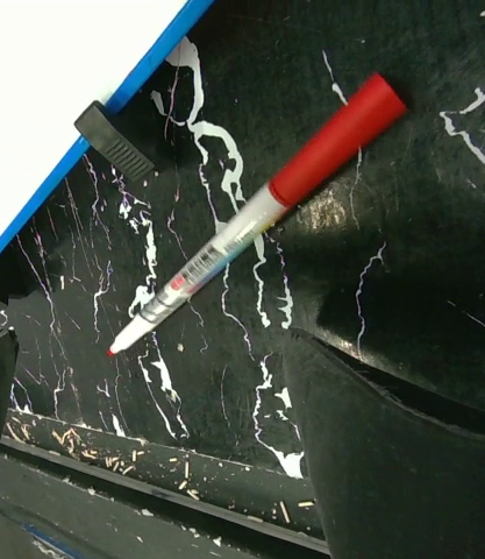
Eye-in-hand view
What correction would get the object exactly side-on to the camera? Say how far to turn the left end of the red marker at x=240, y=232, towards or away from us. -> turn it towards us by 37 degrees
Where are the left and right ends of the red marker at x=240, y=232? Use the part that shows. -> x=108, y=354 and x=393, y=89
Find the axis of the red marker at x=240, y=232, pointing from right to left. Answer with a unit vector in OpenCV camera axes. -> (-0.63, 0.52, 0.57)
